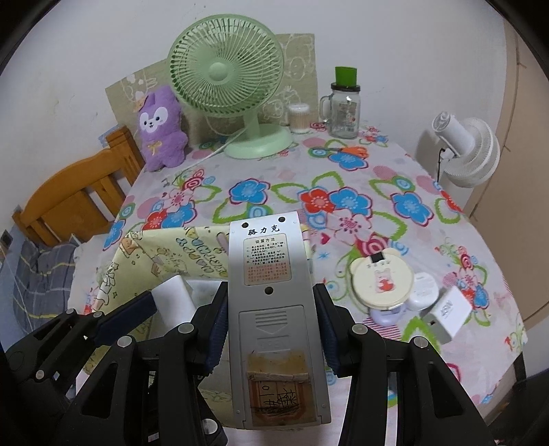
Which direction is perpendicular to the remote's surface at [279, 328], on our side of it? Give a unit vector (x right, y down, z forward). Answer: [-0.13, -0.62, -0.77]
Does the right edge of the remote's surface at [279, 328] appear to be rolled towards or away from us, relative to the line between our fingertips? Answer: towards
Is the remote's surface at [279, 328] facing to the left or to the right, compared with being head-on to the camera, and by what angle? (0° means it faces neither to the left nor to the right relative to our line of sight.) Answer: left by 6 deg
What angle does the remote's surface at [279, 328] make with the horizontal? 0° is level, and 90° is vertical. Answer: 4 deg
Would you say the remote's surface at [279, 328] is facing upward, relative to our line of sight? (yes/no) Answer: yes
